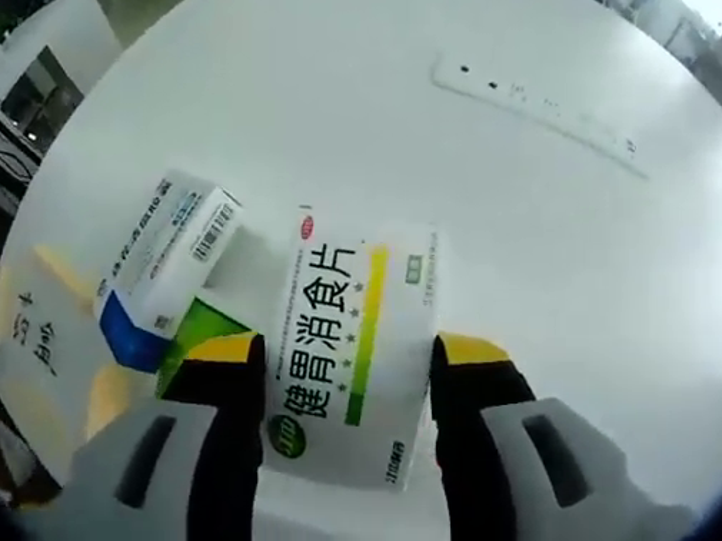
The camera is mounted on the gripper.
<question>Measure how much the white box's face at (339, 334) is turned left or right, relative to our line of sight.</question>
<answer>Left by 4 degrees.</answer>
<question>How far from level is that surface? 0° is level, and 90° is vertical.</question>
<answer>8 degrees.</answer>
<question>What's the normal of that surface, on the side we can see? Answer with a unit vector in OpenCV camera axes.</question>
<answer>(0.00, -0.09, -1.00)</answer>
